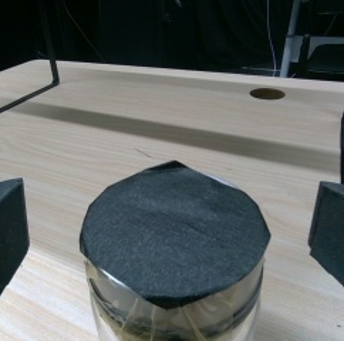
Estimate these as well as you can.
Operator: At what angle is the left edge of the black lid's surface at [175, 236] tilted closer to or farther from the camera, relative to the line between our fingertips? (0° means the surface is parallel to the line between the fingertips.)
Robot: Farther by 5 degrees
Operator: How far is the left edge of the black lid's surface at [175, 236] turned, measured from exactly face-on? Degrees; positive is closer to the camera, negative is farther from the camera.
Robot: -1
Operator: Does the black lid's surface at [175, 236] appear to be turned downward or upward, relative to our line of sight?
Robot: Up
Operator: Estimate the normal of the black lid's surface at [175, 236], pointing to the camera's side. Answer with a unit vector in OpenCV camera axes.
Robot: [-0.02, -0.81, -0.58]
